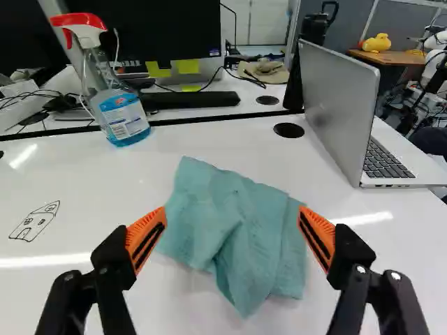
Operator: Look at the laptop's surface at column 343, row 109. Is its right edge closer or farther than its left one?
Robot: Closer.
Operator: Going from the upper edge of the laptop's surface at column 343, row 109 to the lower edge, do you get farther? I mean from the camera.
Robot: Yes.
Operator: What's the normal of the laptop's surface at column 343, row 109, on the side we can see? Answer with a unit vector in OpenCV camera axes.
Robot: x=-0.92, y=0.29, z=0.27
